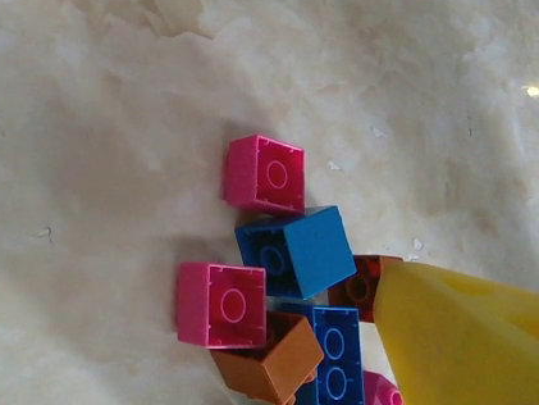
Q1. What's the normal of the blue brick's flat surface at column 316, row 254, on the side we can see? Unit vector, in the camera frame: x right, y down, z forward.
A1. x=0.70, y=-0.10, z=-0.71

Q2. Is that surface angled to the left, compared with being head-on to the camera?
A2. No.

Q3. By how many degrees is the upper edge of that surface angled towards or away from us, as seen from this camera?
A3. 3° away.

